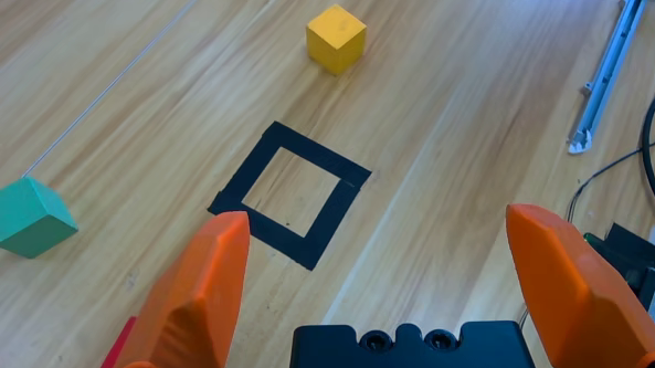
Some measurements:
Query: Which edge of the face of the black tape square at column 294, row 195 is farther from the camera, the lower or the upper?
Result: Upper
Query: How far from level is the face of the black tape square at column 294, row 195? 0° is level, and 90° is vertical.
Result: 0 deg
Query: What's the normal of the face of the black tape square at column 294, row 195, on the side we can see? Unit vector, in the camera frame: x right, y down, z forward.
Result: (-0.01, -0.42, -0.91)
